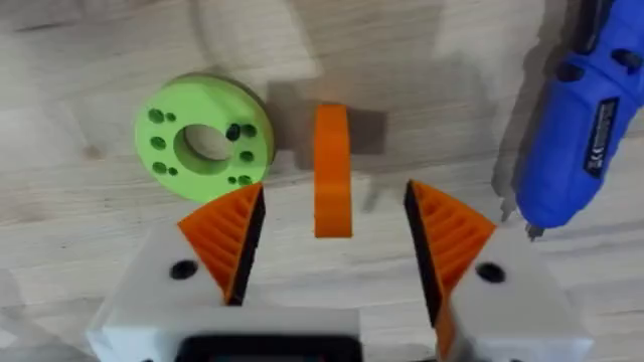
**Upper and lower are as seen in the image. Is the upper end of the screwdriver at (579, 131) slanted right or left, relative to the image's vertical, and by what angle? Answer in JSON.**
{"direction": "right", "degrees": 21}

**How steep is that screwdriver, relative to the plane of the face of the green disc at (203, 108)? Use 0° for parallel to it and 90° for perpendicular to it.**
3 degrees.

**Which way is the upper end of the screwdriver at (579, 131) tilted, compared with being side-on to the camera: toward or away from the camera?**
Toward.

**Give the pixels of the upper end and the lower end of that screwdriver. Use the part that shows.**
(630, 0) and (538, 241)

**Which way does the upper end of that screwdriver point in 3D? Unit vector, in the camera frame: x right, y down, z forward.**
x=0.02, y=-0.87, z=-0.48

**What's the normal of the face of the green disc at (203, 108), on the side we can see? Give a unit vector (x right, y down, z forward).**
x=-0.02, y=0.53, z=-0.85

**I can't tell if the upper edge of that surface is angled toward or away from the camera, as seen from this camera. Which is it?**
Toward.

